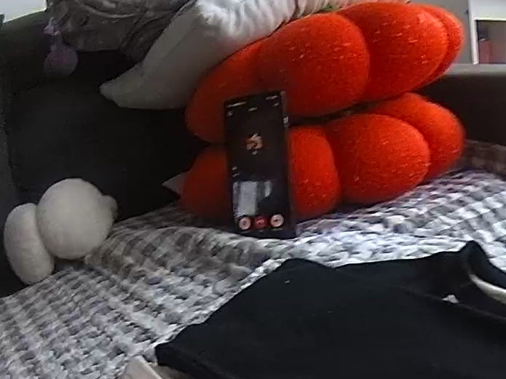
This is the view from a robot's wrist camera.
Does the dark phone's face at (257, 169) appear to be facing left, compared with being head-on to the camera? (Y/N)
Y
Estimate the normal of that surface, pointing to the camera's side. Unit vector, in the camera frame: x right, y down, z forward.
[-0.50, 0.07, -0.86]
